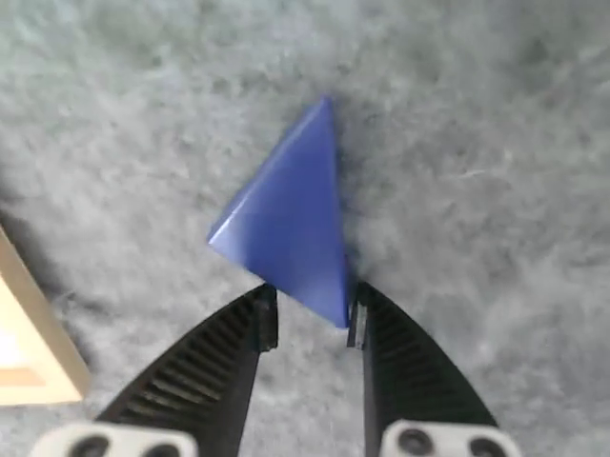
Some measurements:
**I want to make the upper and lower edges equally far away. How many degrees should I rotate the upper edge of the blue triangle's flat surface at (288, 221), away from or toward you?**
Turn it away from me by 31 deg

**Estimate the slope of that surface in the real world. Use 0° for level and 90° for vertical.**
1 deg

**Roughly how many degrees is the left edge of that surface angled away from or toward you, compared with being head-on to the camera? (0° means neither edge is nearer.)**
Away from me by 6 deg

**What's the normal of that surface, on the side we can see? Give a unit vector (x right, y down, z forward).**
x=-0.06, y=0.53, z=-0.84

